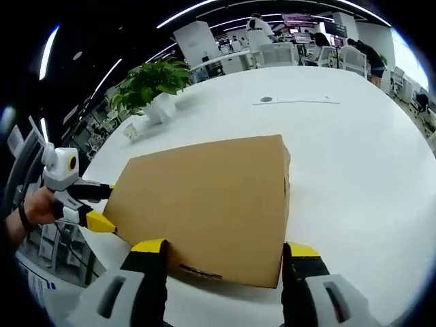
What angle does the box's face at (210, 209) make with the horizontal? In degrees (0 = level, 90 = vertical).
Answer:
1°
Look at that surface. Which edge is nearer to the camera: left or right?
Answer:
right
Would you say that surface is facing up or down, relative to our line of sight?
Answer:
up
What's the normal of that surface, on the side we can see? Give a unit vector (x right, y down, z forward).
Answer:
x=-0.35, y=-0.66, z=-0.66
